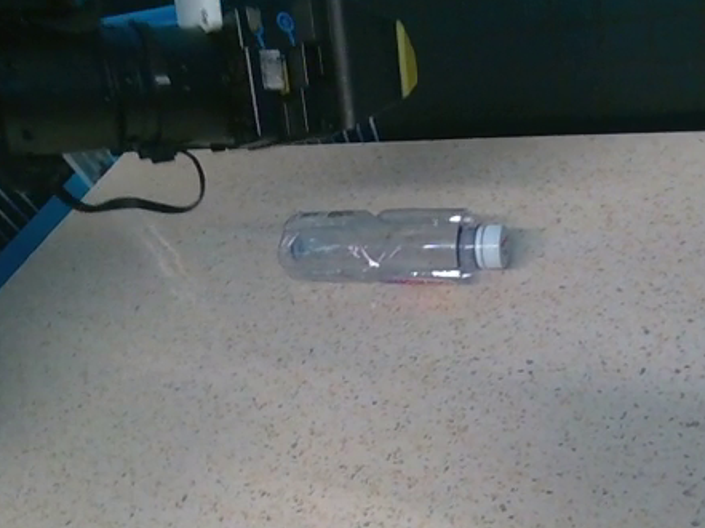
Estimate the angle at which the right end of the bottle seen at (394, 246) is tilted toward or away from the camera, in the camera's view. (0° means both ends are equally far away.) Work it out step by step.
Ends: right (509, 248); left (278, 245)
Axis, left to right (right, down, forward): (0.88, 0.02, -0.47)
Result: 25 deg toward
